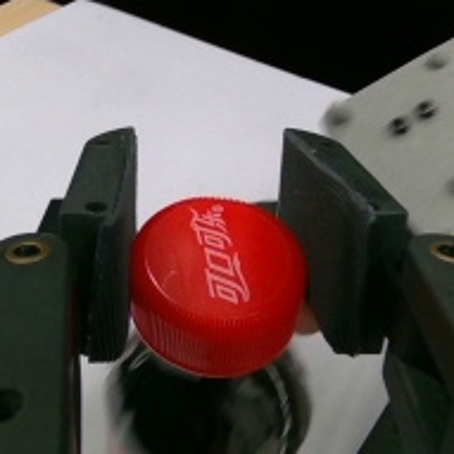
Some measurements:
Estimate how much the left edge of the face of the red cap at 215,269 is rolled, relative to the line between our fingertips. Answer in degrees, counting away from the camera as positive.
-3

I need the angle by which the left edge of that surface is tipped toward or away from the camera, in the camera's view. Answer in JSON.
{"direction": "toward", "degrees": 8}

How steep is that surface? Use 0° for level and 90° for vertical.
3°

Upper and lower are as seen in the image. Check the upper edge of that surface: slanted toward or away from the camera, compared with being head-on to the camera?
away

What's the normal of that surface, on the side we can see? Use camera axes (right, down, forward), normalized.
(0.13, -0.67, -0.73)

